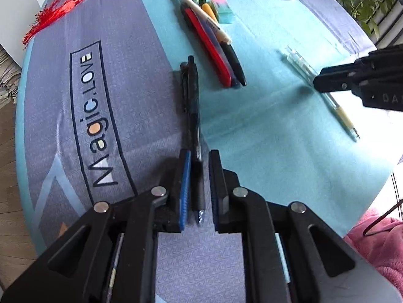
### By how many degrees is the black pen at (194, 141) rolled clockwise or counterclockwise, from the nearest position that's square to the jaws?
Counterclockwise by 6 degrees

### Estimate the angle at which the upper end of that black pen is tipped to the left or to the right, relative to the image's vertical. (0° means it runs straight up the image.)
To the left by 4 degrees

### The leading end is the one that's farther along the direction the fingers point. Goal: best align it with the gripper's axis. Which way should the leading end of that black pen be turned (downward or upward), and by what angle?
Turn it downward by 49 degrees

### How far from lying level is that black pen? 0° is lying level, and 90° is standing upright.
1 degree

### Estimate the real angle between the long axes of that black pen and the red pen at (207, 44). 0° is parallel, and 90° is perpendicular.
19 degrees

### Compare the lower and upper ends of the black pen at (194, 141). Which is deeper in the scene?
The upper end

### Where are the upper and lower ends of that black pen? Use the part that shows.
(189, 55) and (201, 225)

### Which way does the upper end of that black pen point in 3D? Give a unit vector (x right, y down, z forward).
x=-0.08, y=-0.97, z=0.21

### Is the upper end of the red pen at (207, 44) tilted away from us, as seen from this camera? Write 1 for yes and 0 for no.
1

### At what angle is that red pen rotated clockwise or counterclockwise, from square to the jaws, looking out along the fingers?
Counterclockwise by 29 degrees

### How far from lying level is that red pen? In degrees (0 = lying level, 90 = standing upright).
1 degree

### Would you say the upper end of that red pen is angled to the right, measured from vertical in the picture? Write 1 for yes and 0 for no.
0

